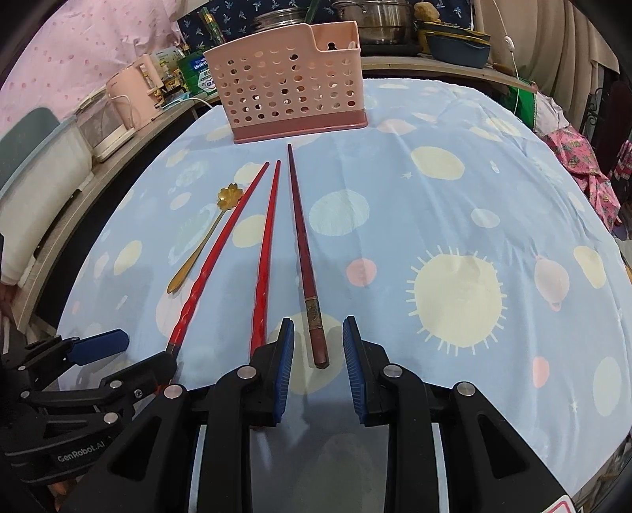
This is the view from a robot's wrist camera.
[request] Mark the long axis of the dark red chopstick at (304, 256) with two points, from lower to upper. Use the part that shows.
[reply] (322, 368) and (289, 144)
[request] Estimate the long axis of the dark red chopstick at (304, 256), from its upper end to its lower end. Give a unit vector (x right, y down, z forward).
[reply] x=0.14, y=0.78, z=-0.61
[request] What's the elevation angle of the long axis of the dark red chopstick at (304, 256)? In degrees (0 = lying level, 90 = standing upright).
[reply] 0 deg
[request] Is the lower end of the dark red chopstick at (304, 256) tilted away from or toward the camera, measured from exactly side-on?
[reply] toward
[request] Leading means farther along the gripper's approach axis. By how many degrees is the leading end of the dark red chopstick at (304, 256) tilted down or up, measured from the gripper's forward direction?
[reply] 39 deg up
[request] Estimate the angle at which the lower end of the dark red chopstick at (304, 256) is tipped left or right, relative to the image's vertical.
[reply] 8 deg right
